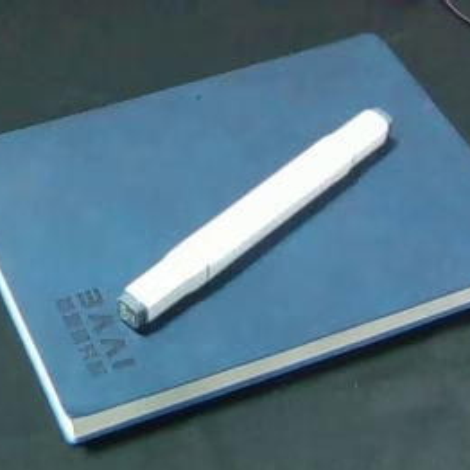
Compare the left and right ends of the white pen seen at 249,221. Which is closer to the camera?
left
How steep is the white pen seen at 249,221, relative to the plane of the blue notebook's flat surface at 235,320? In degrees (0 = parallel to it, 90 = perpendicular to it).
1°
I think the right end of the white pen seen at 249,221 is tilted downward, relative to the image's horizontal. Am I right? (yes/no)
no
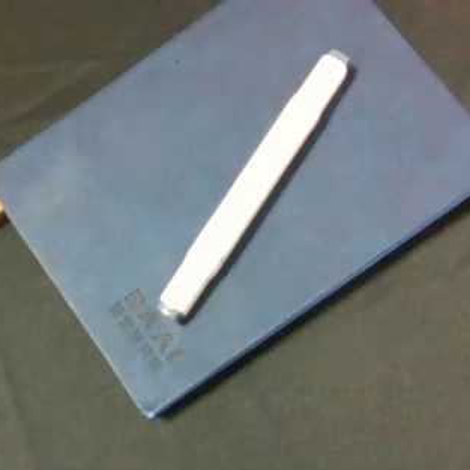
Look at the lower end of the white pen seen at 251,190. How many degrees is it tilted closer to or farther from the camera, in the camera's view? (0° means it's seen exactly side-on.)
closer by 18°
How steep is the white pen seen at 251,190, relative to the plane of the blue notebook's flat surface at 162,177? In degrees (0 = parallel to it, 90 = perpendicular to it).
0°
